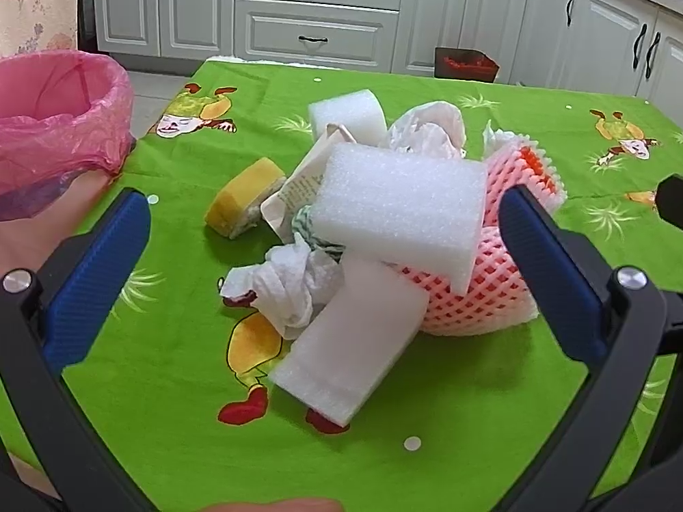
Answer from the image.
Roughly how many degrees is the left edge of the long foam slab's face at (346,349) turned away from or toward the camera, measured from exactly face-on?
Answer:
3° away.
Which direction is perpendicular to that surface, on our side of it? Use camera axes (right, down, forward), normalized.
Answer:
(-0.06, -0.27, -0.96)
